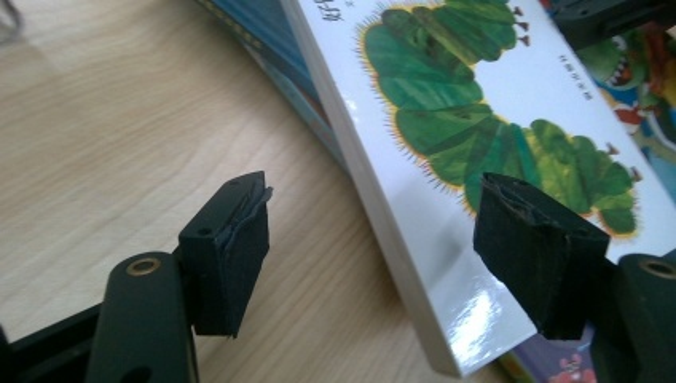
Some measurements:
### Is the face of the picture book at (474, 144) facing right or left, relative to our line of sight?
Right.

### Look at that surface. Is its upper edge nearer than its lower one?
No.

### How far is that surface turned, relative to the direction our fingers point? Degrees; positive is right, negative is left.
17

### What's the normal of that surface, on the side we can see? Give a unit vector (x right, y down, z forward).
(0.24, -0.33, -0.91)

